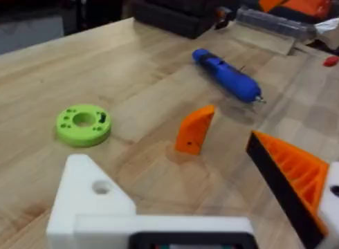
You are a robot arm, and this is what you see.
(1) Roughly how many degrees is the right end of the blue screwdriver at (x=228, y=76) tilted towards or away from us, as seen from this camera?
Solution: 37 degrees towards.
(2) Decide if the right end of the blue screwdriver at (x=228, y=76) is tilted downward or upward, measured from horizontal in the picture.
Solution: Down.
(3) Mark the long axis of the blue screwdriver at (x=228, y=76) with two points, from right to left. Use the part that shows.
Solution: (x=262, y=103) and (x=195, y=50)
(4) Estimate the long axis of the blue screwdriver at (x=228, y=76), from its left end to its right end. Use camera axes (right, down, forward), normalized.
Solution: x=0.49, y=0.64, z=-0.60
